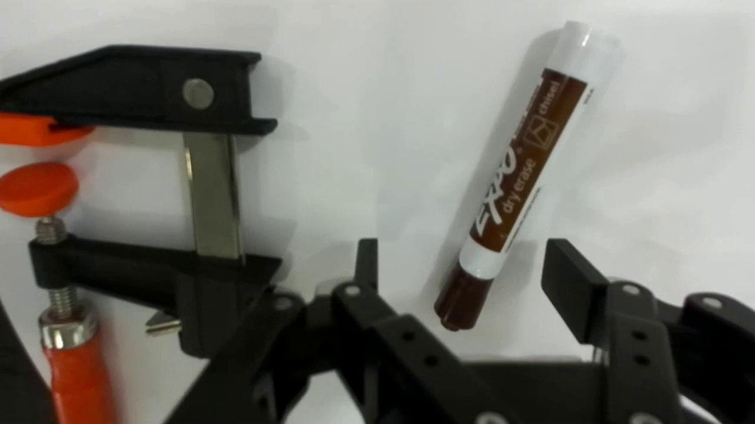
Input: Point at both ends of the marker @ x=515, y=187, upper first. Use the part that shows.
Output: x=594, y=26 and x=447, y=328
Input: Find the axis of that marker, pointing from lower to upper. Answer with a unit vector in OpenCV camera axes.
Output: x=0.33, y=-0.88, z=-0.34
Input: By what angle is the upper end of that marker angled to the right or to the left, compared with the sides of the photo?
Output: right by 26 deg
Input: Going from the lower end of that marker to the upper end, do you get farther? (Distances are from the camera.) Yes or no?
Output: no
